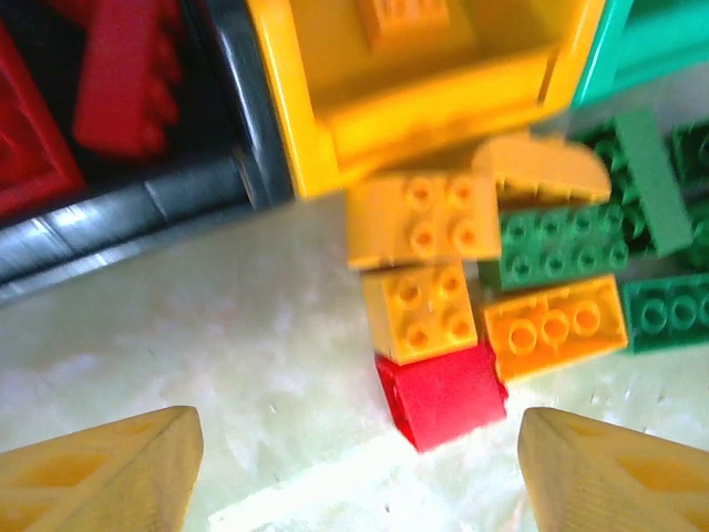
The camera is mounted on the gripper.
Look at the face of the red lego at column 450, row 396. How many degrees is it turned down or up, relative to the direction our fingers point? 31° up.
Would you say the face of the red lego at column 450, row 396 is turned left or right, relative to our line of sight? Right.
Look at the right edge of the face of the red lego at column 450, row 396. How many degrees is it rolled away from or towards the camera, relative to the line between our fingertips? 11° away.
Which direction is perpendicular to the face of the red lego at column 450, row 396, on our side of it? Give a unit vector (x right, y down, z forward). (0.18, -0.03, -0.98)
